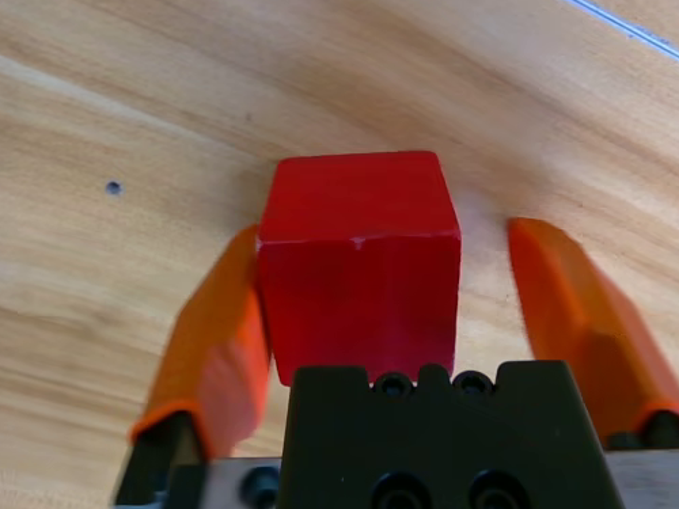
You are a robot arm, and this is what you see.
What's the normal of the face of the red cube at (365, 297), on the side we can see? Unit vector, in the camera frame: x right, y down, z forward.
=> (-0.02, 0.54, -0.84)
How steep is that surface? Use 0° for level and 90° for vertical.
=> 2 deg
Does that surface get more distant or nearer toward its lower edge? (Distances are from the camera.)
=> more distant
